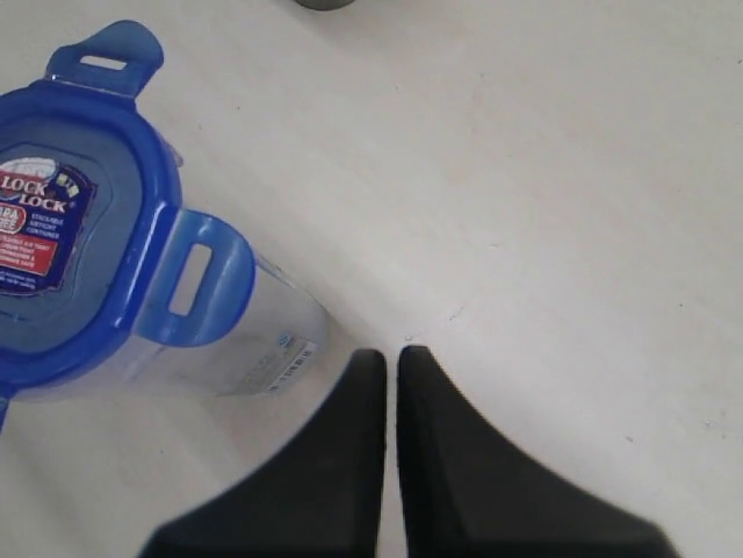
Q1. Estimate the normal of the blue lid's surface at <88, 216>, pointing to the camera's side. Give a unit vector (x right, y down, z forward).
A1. [-0.14, -0.16, -0.98]

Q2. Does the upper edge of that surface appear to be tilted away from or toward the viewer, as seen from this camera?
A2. away from the viewer

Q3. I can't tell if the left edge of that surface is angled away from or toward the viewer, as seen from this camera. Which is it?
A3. away from the viewer

